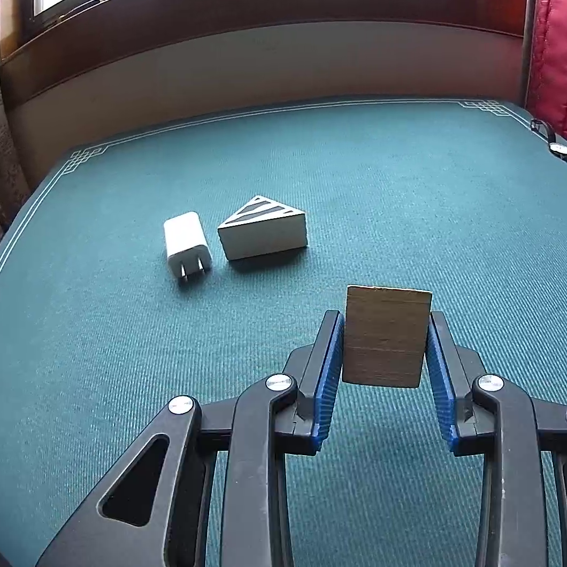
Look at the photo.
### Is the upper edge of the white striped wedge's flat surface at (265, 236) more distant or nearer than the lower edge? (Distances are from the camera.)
nearer

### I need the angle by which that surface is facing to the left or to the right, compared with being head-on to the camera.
6° right

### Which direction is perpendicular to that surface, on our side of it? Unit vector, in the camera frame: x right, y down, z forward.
x=0.13, y=0.71, z=-0.69

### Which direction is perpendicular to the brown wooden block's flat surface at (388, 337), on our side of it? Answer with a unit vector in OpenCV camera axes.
x=-0.34, y=0.20, z=-0.92

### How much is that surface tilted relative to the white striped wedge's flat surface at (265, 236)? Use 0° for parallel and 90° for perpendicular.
43°

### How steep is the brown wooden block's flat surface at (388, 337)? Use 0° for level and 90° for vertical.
52°

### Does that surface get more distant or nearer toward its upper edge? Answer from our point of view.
nearer

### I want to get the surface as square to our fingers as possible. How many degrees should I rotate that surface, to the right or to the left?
turn it 4° right

